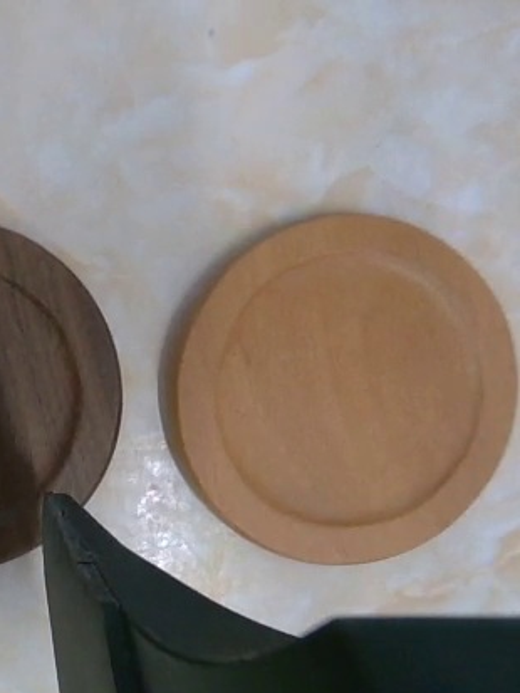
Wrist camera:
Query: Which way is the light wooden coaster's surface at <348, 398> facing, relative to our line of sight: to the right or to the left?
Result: to the right
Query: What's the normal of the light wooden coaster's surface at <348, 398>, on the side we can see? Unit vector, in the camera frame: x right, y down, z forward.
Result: x=0.40, y=-0.02, z=-0.92
